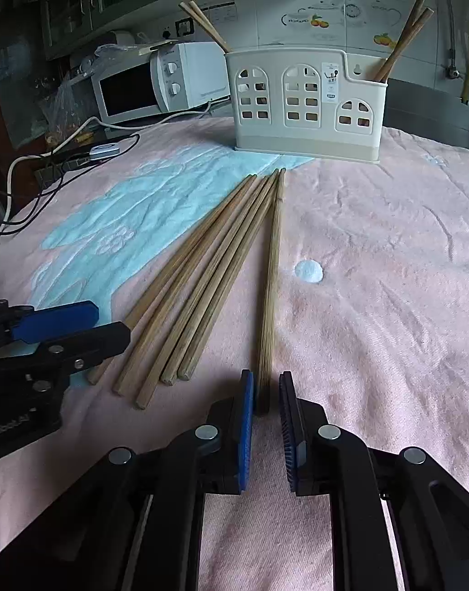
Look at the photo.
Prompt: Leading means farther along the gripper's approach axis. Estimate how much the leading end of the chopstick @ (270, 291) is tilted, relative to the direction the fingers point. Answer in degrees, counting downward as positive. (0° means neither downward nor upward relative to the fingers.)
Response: -37

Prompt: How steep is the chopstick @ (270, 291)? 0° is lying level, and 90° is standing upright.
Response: 0 deg.

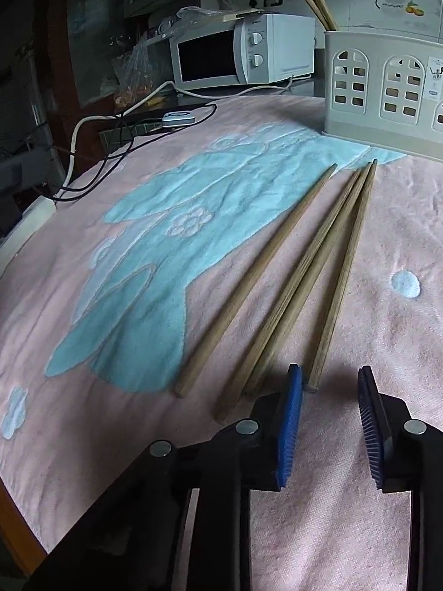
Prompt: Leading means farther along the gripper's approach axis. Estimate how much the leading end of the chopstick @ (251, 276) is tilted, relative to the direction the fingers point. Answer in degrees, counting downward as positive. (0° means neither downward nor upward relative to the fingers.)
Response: -38

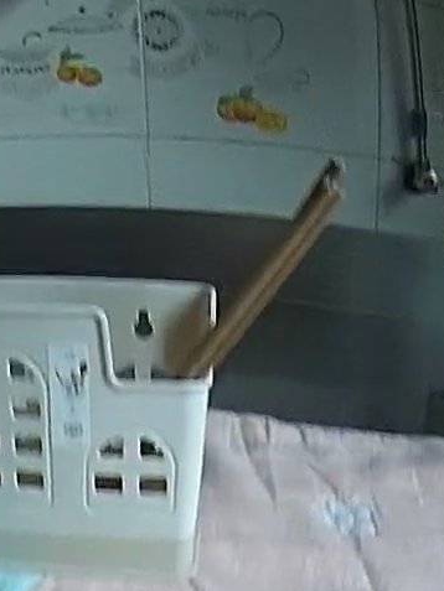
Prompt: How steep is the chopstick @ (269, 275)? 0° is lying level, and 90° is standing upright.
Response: 57 deg.

